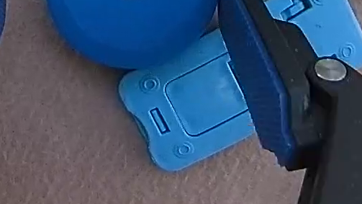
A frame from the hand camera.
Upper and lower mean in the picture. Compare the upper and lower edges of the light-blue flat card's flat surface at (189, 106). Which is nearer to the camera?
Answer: Upper.
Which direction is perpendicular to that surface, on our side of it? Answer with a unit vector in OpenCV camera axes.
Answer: x=0.11, y=0.23, z=-0.97
